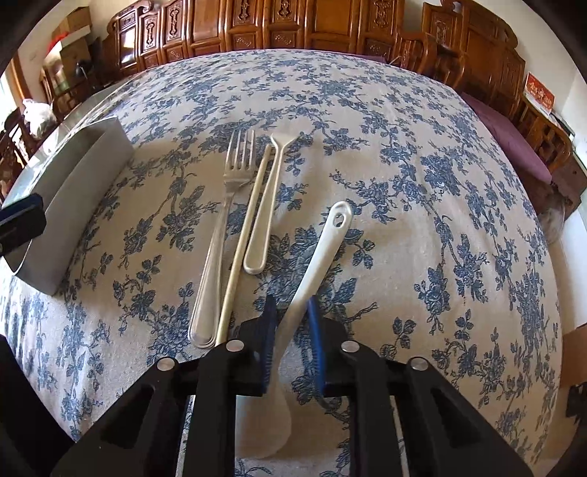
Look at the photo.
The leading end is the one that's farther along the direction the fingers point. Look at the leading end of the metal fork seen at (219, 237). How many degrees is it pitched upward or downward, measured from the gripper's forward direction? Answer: Upward by 47 degrees.
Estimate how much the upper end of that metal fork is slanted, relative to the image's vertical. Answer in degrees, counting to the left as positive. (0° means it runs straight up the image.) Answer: -13
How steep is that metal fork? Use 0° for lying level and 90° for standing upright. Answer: 0 degrees.
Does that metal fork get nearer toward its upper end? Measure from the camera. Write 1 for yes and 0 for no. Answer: 0
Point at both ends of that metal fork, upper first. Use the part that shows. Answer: (250, 129) and (200, 347)
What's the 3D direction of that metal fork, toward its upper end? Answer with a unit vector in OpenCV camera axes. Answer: (0.04, -0.86, 0.51)
